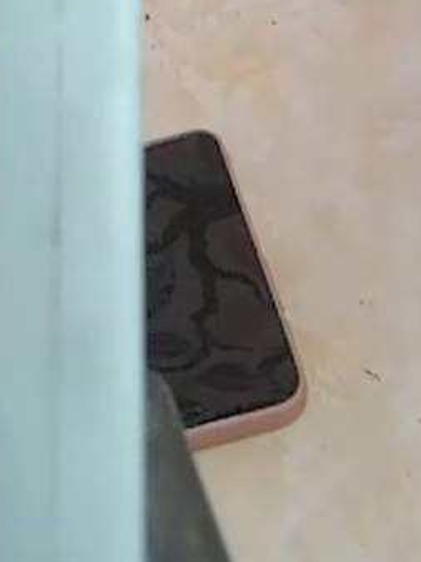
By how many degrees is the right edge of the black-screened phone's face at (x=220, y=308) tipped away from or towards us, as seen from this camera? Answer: 11° towards us
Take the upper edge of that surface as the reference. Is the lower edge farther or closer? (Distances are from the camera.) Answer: Closer
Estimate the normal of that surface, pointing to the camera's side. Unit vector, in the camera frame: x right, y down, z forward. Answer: [-0.15, -0.63, -0.76]
